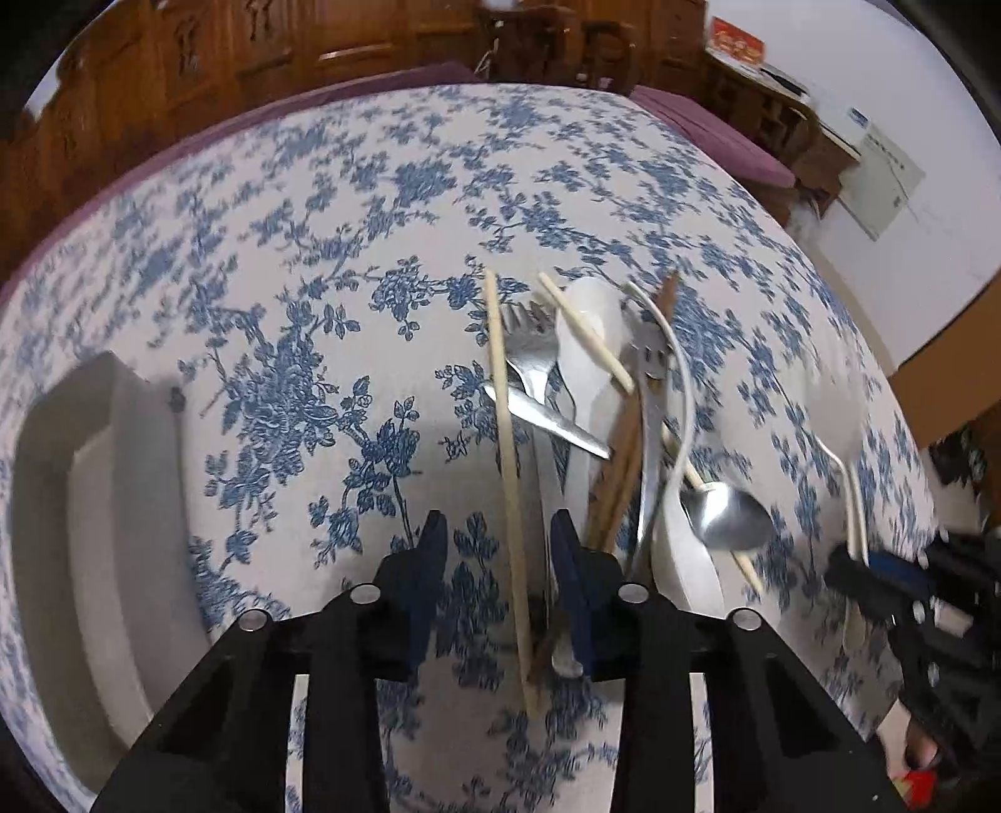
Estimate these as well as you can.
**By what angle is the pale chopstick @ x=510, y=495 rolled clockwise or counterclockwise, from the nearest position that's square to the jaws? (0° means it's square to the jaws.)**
Counterclockwise by 6°

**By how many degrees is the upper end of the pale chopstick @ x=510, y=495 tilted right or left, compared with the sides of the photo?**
Left by 5°

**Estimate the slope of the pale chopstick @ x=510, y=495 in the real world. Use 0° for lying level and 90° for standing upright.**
4°

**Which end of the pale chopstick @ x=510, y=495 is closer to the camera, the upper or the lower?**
The lower end

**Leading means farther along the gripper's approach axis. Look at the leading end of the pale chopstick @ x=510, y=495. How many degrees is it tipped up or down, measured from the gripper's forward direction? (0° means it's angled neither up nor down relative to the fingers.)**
Up by 55°

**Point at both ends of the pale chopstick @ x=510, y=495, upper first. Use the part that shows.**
x=489, y=268 and x=530, y=718

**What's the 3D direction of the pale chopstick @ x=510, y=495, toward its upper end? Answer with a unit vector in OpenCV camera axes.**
x=-0.08, y=-0.92, z=0.37

